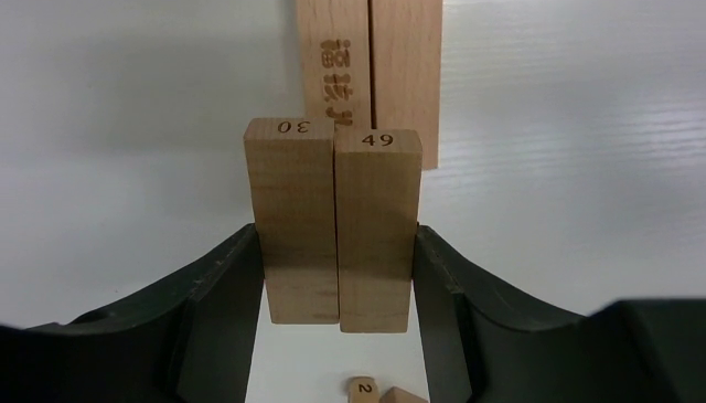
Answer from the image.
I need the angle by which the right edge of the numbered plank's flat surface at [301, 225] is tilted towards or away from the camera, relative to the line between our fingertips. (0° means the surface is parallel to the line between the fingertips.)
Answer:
towards the camera by 1°
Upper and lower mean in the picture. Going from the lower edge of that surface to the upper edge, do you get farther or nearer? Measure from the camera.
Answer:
nearer
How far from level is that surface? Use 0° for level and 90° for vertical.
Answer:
8°
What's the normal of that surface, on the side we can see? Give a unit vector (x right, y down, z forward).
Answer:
[-0.02, 0.56, -0.83]
